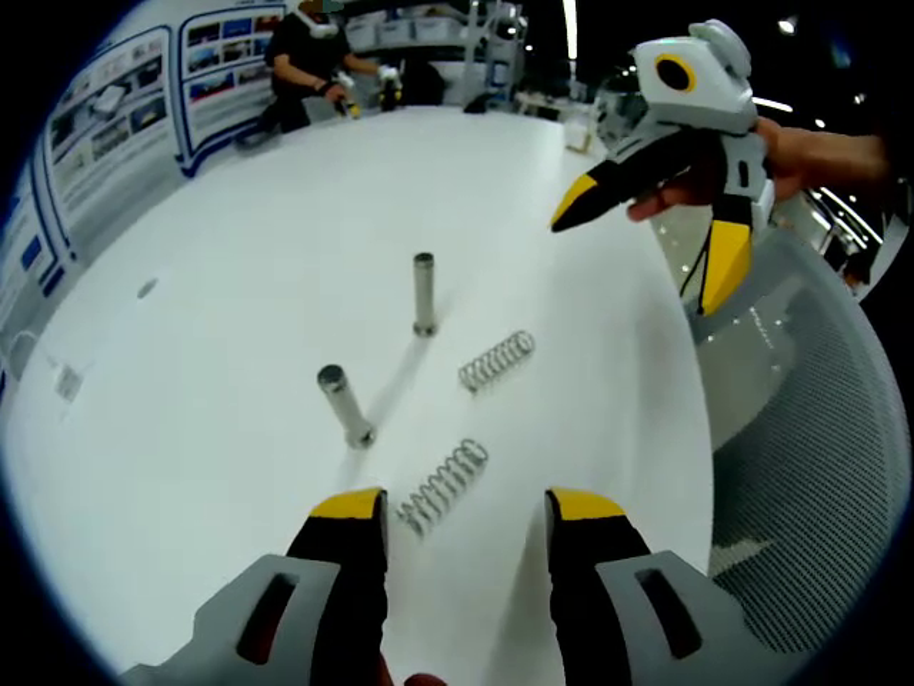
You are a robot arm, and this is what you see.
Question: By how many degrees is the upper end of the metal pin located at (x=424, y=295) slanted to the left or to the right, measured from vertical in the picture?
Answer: 1 degree to the left

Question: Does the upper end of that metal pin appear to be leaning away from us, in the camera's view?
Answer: no

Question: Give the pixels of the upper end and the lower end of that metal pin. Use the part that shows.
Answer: (x=423, y=253) and (x=425, y=336)

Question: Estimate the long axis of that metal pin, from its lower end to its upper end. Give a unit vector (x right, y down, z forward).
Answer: x=0.06, y=-0.64, z=-0.77

